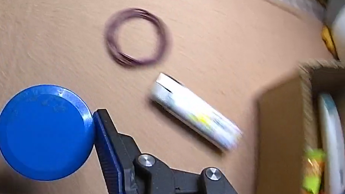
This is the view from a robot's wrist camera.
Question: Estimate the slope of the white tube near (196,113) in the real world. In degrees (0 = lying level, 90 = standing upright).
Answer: 1°

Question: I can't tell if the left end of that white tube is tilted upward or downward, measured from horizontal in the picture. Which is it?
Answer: up

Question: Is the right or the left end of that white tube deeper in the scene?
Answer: right

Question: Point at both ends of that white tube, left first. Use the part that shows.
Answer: (154,81) and (235,146)

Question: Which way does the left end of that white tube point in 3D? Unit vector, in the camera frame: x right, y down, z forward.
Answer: x=-0.80, y=-0.59, z=-0.15

